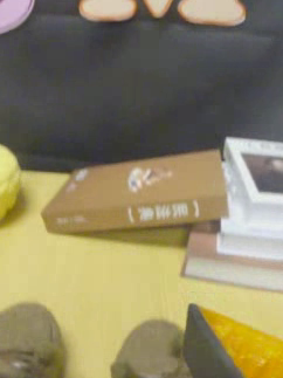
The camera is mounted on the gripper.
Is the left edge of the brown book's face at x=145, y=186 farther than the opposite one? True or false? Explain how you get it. Normal (right, down, forward): [-0.21, -0.89, -0.41]
Result: true
